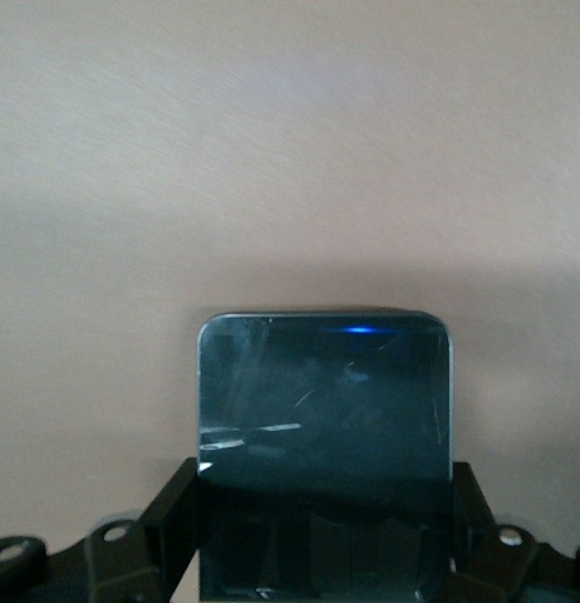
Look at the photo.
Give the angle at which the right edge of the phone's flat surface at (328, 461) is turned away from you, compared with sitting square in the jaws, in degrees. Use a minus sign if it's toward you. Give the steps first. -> Normal (right, down, forward): (-0.14, -0.05, -0.99)
Line between the fingertips: (0.99, -0.01, -0.14)
Result: 0
